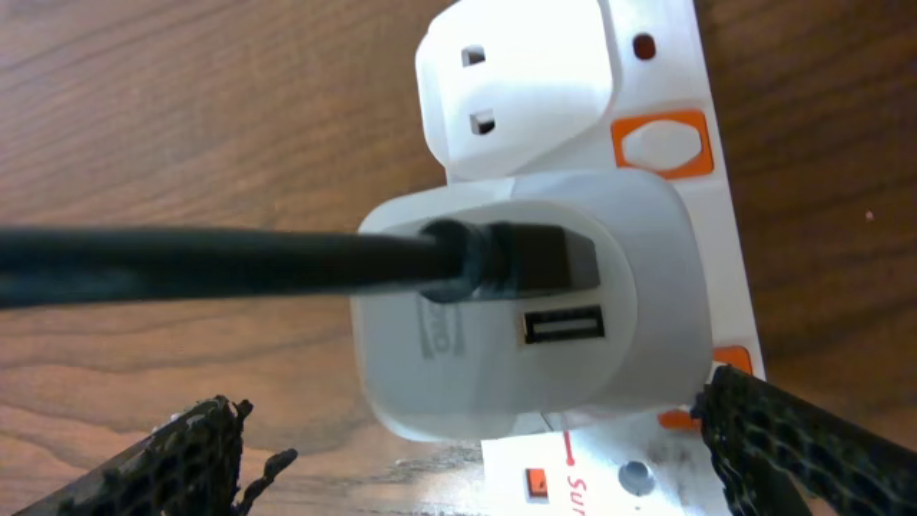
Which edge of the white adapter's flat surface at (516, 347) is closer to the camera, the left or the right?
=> The right edge
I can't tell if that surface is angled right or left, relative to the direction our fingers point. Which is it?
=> Left
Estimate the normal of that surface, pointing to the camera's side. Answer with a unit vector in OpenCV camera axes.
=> [-0.36, -0.01, -0.93]
